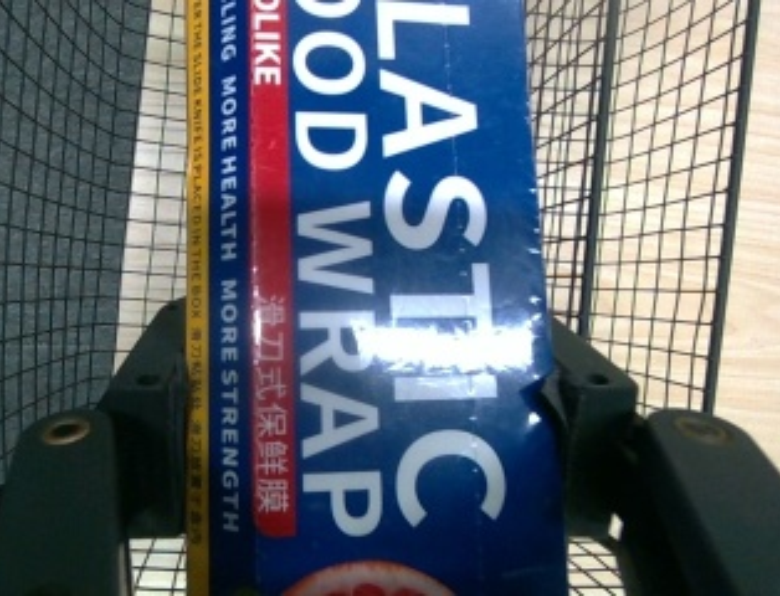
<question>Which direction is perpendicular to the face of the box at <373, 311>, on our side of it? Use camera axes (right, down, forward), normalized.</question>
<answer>[0.25, -0.09, -0.96]</answer>
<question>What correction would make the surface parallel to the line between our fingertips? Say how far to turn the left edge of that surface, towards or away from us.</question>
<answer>turn it 5 degrees away from us</answer>
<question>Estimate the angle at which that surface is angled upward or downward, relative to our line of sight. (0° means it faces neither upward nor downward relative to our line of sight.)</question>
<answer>4 degrees up</answer>
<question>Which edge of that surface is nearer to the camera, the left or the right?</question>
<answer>left</answer>
